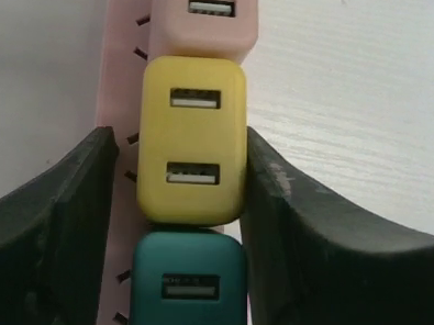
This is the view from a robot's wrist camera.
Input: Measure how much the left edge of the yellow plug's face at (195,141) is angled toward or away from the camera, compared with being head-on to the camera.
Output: 7 deg toward
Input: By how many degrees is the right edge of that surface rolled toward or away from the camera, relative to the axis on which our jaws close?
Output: 5 deg away
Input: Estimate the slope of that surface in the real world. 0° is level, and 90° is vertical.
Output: 2 deg
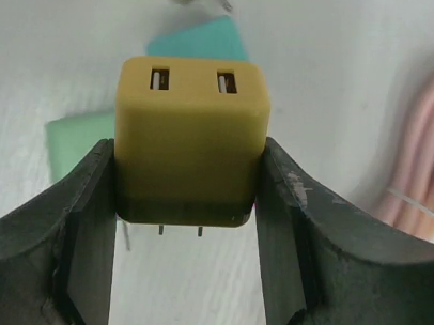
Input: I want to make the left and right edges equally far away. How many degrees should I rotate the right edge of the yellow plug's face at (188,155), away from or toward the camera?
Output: turn it 2 deg toward the camera
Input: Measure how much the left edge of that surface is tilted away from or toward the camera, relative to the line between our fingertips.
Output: 2 deg toward
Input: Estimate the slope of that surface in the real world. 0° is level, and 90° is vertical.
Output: 28 deg
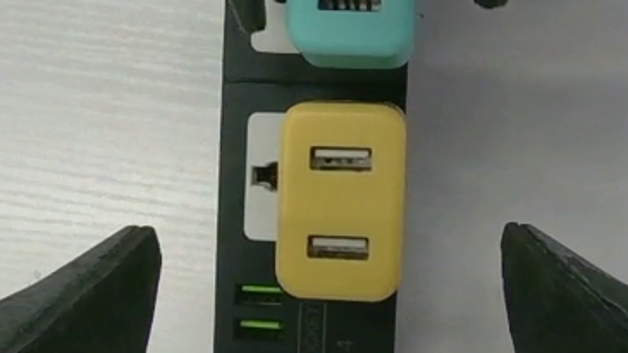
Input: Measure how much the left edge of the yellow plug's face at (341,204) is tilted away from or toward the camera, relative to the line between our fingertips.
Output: 5 deg away
